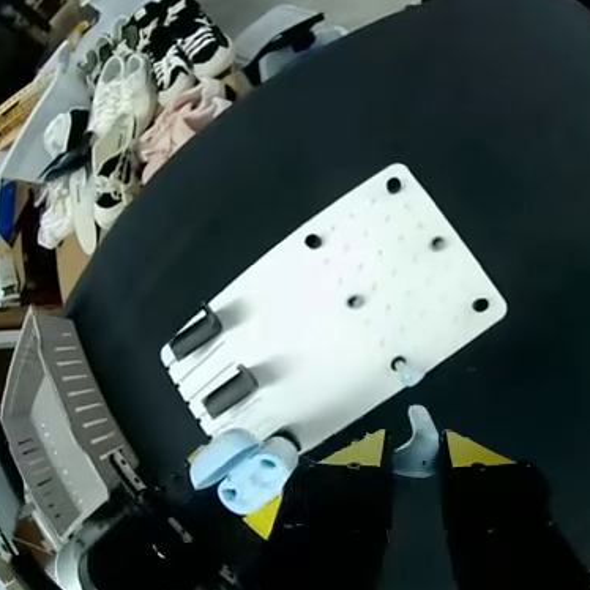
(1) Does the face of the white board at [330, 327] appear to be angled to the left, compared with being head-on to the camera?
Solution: Yes
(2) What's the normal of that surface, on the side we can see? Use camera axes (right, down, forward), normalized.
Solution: (-0.33, -0.03, -0.94)
